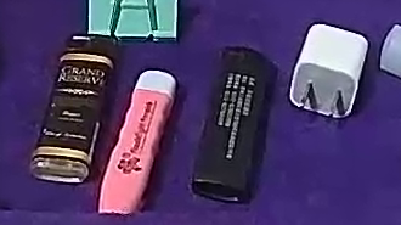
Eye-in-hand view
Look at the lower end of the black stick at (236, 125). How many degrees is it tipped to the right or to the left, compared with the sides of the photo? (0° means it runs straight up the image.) 12° to the left
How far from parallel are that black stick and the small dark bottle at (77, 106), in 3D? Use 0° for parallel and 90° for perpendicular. 6°
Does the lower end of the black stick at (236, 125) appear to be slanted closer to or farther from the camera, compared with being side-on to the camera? closer to the camera
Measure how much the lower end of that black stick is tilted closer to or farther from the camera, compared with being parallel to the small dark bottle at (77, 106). 1° farther from the camera
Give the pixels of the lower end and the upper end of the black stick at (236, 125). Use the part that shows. (220, 202) and (251, 49)
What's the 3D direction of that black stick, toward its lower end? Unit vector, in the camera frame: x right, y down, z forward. x=-0.18, y=0.70, z=-0.69
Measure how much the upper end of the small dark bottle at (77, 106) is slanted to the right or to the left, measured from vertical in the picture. 14° to the right
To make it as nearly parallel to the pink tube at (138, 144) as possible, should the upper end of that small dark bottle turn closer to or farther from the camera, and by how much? turn it 1° closer to the camera
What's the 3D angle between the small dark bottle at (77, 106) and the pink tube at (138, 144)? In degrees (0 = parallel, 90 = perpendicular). 5°
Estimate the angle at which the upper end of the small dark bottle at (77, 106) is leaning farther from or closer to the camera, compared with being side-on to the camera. 44° farther from the camera
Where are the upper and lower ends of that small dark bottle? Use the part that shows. (98, 29) and (58, 184)
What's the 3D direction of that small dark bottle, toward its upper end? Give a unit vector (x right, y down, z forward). x=0.07, y=-0.71, z=0.70
